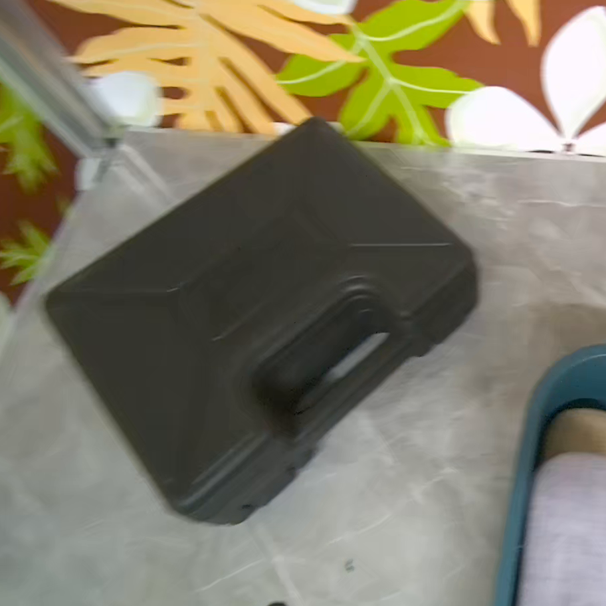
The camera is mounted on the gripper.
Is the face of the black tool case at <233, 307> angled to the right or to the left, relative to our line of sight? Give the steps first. Normal (right, down, forward): (-0.36, -0.51, -0.78)
Result: Left
